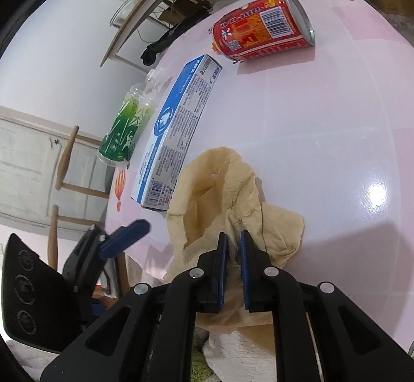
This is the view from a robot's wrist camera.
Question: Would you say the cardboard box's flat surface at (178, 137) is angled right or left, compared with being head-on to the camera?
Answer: Right.

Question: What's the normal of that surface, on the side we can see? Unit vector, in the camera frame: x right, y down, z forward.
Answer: (0.67, 0.22, -0.71)

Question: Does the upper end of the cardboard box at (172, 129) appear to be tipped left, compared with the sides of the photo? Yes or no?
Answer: No.

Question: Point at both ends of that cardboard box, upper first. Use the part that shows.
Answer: (209, 55) and (147, 208)

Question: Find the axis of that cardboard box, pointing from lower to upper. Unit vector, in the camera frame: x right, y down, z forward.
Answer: (0.31, -0.95, -0.03)

